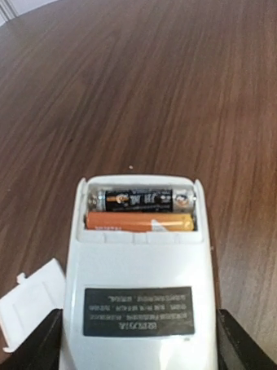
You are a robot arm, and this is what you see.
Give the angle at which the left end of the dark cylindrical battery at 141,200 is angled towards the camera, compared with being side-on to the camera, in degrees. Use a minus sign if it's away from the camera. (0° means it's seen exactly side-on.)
0
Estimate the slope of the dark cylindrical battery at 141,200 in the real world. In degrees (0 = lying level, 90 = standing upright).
17°
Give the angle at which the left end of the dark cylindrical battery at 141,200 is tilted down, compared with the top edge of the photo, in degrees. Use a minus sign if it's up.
0
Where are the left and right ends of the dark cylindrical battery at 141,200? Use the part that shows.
88,200 and 195,200
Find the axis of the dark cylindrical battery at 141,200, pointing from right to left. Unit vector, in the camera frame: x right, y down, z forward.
x=-1.00, y=0.00, z=0.02
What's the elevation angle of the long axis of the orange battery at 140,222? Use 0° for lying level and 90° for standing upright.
18°
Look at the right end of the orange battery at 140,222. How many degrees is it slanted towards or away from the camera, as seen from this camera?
Towards by 1°
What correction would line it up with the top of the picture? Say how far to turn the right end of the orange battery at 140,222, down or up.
Turn it up by 2°
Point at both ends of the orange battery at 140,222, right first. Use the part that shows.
193,223 and 86,219
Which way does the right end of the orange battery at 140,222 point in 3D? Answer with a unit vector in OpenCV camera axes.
x=1.00, y=0.03, z=-0.02
